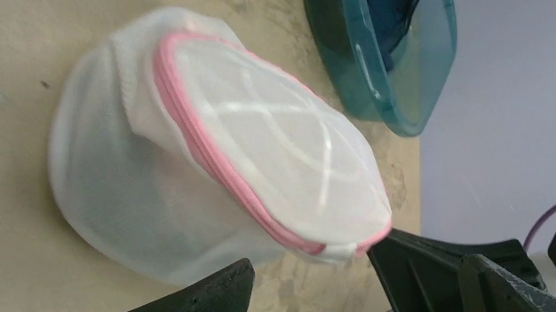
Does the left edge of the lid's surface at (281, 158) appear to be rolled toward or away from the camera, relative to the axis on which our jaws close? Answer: Toward the camera
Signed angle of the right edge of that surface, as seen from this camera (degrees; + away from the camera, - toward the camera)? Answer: 34
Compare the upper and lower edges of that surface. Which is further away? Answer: The upper edge
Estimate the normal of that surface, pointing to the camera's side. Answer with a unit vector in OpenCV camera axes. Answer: [0.50, -0.39, -0.77]
